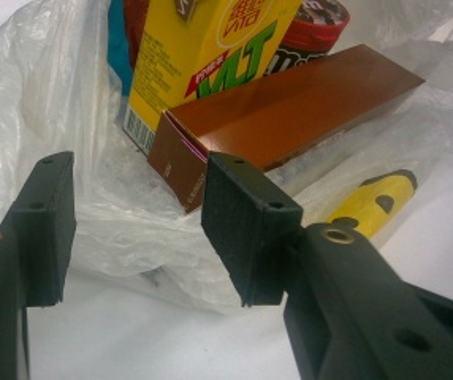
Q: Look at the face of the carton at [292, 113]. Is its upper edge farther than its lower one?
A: Yes
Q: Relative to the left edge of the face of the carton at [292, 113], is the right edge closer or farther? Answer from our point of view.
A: Farther
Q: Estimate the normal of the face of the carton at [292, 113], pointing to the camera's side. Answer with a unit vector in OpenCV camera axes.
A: (0.38, -0.60, -0.71)
